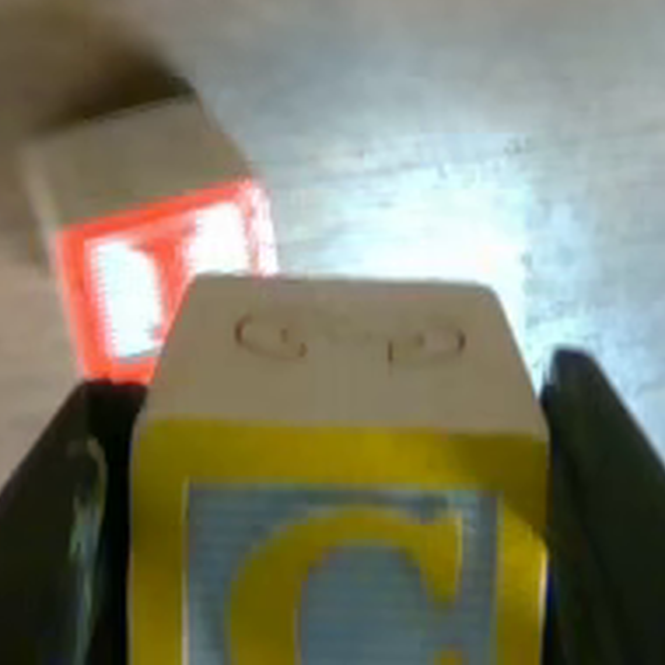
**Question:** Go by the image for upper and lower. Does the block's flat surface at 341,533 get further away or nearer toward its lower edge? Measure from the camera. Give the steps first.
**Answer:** Normal (right, down, forward): x=0.01, y=0.42, z=-0.91
Result: further away

